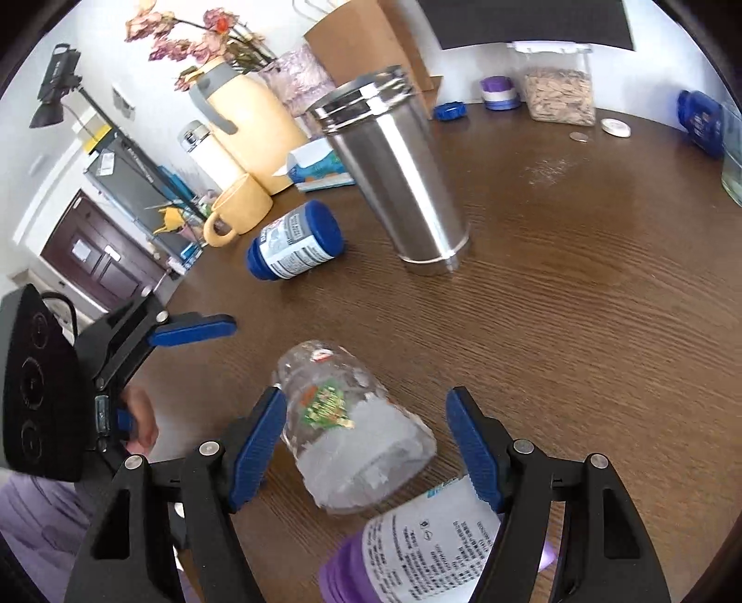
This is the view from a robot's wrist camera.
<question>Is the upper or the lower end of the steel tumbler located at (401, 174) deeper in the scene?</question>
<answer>lower</answer>
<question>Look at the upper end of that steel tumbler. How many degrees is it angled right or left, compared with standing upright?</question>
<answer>right by 3°</answer>
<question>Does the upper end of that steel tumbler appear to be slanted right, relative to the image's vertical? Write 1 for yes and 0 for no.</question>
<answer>0</answer>
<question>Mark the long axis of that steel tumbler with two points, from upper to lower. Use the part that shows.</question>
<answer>(353, 78) and (441, 274)</answer>
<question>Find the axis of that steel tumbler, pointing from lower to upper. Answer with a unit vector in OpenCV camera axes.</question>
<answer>[-0.41, -0.59, -0.70]</answer>
